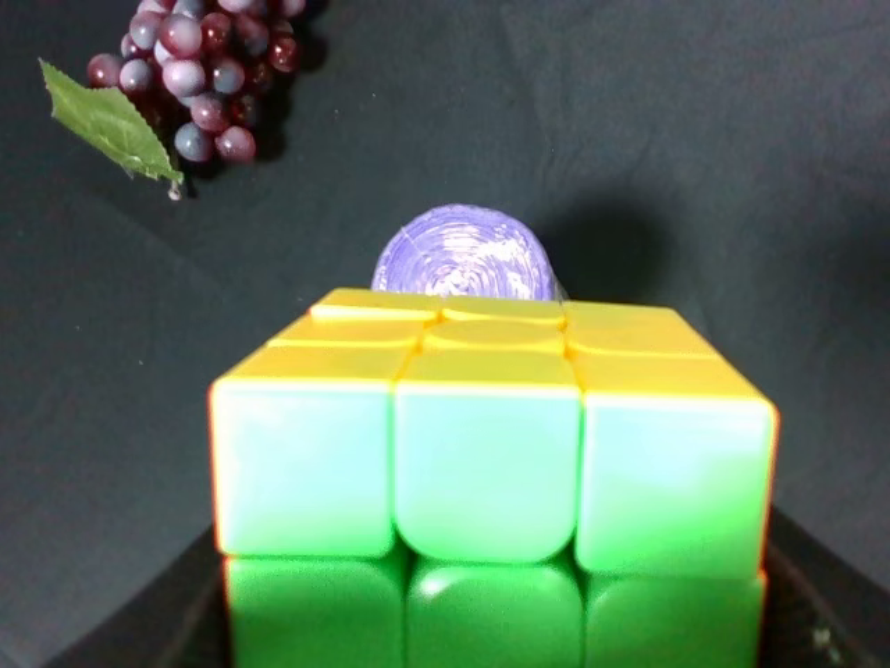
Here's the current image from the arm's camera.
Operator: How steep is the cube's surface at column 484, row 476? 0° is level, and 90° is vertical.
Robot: 20°.
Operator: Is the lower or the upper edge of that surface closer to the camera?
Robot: The upper edge.
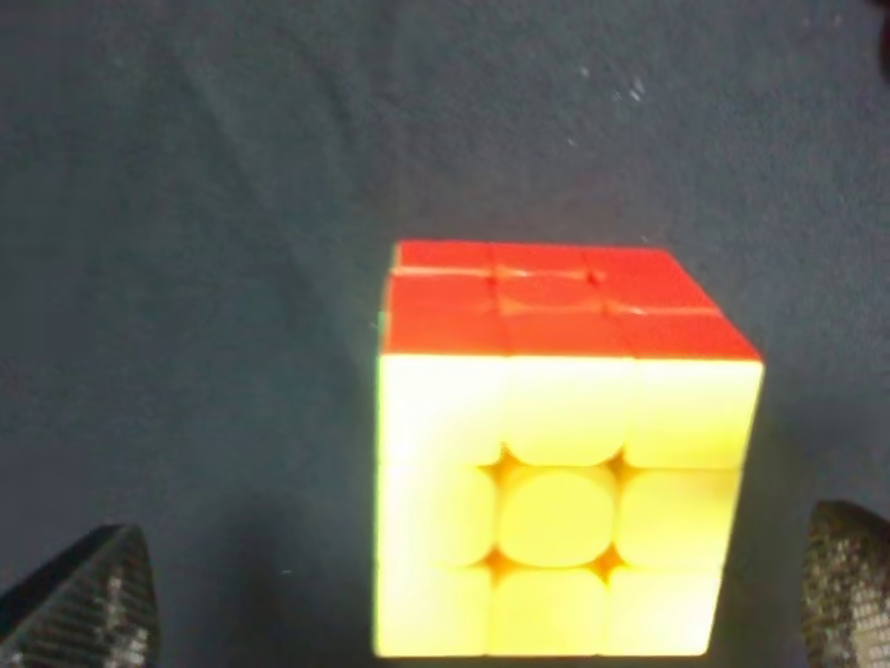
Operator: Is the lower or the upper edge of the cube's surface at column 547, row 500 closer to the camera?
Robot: The upper edge.
